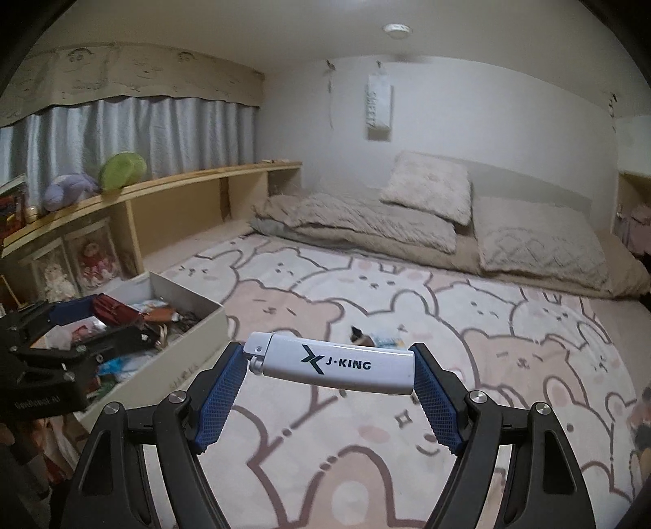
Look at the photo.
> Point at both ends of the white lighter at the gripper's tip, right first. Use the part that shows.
(416,373) and (243,349)
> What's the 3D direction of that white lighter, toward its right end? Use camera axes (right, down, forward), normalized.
(0.99, 0.11, -0.11)
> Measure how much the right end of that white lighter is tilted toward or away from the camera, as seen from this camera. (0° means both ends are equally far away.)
3° toward the camera
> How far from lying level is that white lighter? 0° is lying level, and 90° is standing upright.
3°
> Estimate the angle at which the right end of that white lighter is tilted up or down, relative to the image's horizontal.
8° down
